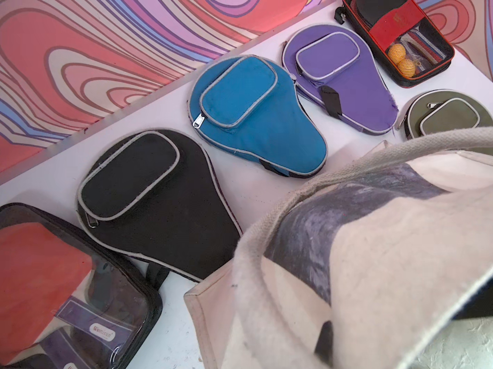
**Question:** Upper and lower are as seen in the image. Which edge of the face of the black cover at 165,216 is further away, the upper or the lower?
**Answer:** upper

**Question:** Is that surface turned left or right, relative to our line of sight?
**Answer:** left

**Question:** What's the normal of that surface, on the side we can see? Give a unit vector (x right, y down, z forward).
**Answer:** (-0.25, -0.26, -0.93)

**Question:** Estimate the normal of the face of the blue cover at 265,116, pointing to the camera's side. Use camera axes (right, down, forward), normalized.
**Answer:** (-0.17, -0.25, -0.95)

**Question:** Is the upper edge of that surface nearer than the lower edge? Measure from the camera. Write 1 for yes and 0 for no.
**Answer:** 0

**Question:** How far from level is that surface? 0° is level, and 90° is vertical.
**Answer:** 5 degrees

